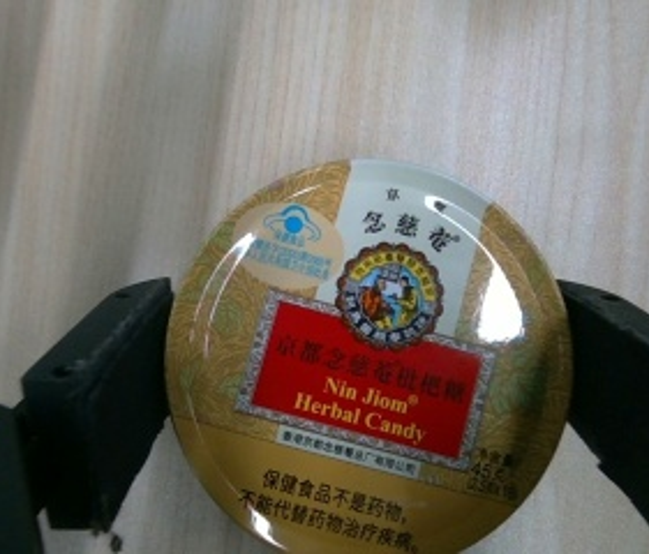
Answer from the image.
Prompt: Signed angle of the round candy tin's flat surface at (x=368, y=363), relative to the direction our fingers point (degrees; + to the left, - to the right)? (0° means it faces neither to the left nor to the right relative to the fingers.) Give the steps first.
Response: Normal (right, down, forward): (0.06, -0.07, -1.00)
Fingers: (-0.02, -0.30, 0.95)
Result: -2

